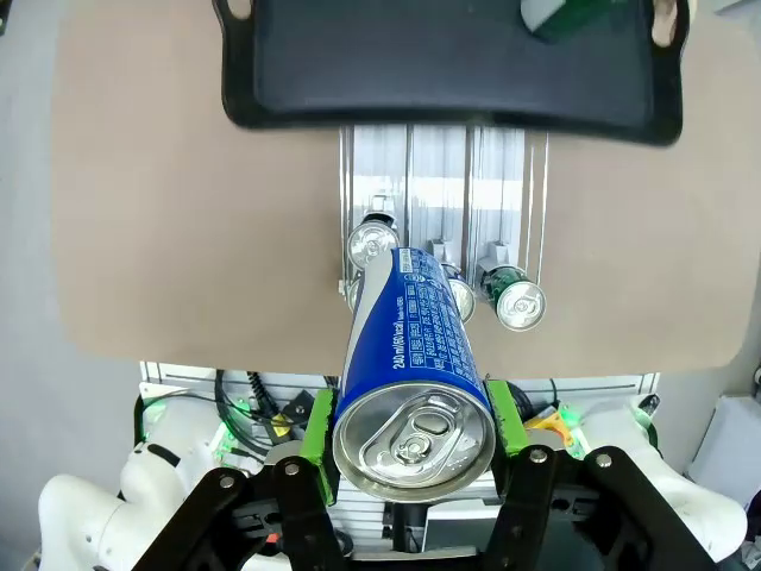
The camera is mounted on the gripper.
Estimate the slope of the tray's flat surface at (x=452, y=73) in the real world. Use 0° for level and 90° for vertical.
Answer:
7 deg
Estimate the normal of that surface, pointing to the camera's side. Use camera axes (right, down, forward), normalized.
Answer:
x=-0.01, y=0.36, z=-0.93
